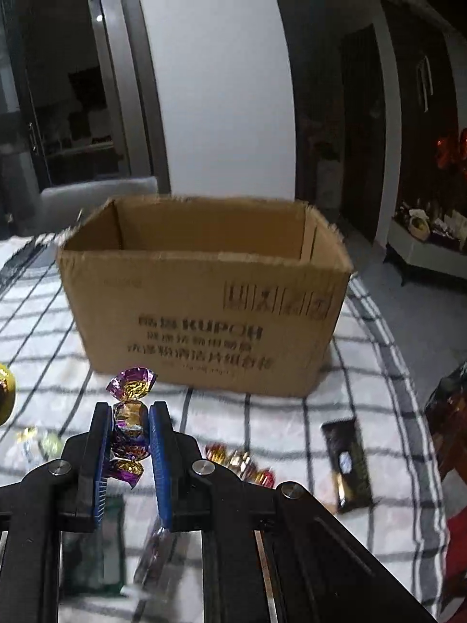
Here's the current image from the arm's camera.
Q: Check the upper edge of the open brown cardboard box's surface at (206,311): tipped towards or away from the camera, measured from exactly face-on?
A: Towards
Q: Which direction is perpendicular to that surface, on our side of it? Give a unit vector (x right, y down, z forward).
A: [-0.05, 0.63, -0.78]
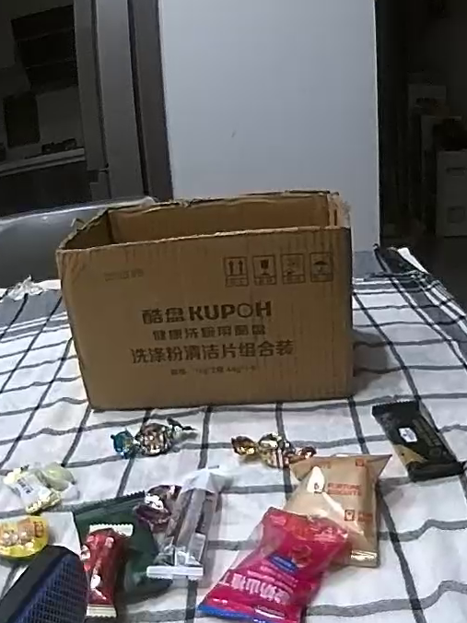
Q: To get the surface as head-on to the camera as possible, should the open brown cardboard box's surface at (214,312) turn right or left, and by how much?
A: Turn it 7° right
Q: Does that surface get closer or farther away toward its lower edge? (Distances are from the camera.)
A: Farther away
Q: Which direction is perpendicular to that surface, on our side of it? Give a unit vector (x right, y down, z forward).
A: [-0.08, 0.41, -0.91]
